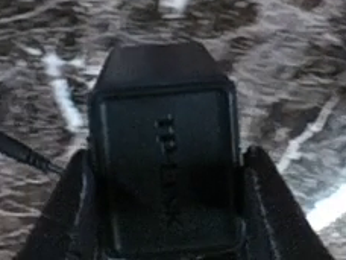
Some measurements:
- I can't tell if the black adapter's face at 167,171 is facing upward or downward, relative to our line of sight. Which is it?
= Down
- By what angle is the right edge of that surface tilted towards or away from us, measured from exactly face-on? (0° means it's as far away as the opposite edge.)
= Away by 4 degrees
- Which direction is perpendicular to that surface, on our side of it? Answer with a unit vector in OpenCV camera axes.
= x=0.07, y=0.27, z=-0.96
